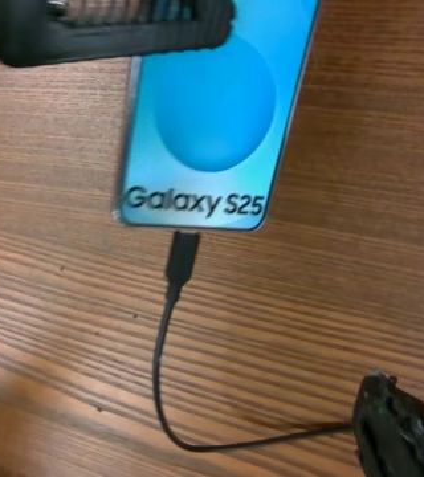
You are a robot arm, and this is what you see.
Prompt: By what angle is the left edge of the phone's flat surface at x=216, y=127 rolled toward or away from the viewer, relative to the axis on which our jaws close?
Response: 14° toward the viewer.

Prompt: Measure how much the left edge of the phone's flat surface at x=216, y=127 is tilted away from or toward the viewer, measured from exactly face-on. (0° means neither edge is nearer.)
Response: 22° toward the viewer.

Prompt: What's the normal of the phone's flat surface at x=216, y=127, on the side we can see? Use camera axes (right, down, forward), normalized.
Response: x=0.37, y=0.33, z=-0.87

